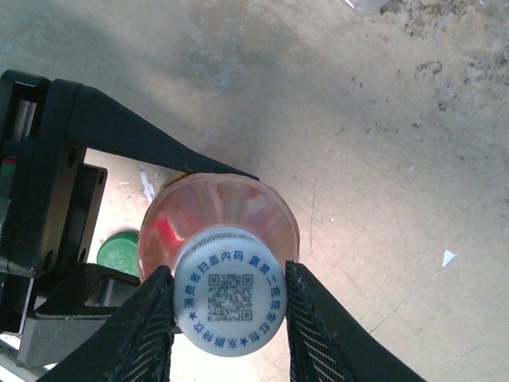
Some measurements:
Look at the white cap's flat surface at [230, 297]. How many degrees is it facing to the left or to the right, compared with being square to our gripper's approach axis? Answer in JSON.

{"direction": "right", "degrees": 4}

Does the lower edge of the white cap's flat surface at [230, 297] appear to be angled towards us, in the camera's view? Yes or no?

no

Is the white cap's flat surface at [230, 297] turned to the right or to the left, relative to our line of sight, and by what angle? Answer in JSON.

{"direction": "right", "degrees": 3}

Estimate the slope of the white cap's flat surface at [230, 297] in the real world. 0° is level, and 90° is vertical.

2°

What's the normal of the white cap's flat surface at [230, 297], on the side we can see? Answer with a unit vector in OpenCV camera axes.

[0.12, 0.08, -0.99]

